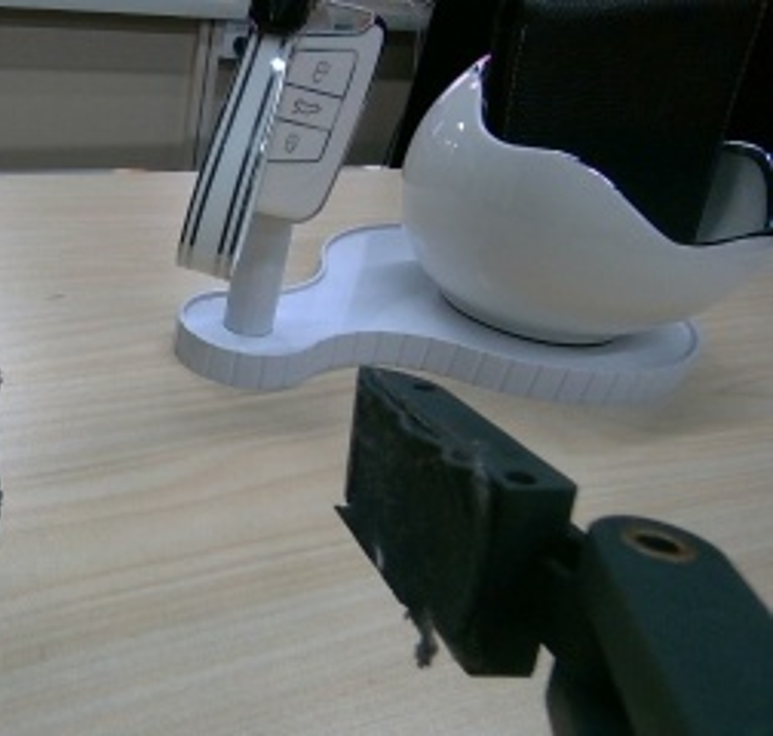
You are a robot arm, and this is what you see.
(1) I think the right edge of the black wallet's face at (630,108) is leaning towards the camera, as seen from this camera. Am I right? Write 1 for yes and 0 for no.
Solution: 0
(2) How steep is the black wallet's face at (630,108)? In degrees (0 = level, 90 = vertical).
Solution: 82°
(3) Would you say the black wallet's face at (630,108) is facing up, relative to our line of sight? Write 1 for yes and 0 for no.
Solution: 0
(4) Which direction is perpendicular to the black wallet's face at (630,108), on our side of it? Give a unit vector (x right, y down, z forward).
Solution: (0.41, 0.40, -0.82)
